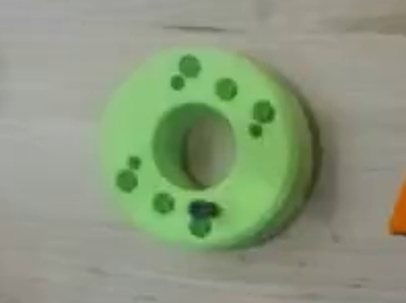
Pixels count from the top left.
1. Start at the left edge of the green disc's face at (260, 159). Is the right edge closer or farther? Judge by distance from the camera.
Closer
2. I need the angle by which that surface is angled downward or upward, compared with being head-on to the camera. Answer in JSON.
{"direction": "up", "degrees": 9}
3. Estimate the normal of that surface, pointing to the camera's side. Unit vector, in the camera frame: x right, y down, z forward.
[-0.54, -0.14, -0.83]
